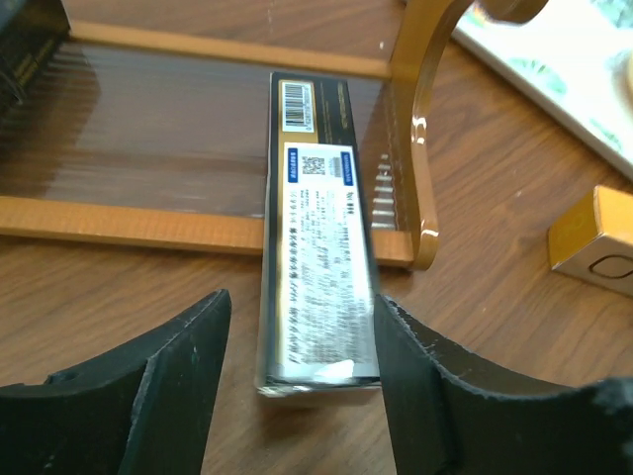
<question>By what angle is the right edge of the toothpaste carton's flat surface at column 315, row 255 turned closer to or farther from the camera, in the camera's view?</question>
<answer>Farther from the camera by 6°</answer>
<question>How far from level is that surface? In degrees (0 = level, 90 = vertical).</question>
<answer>3°</answer>
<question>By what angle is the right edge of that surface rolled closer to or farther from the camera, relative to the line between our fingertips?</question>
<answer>Farther from the camera by 5°</answer>
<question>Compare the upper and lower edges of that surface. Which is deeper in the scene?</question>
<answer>The upper edge</answer>
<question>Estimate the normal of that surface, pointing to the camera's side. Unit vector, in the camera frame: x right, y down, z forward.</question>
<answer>[0.10, -0.55, -0.83]</answer>
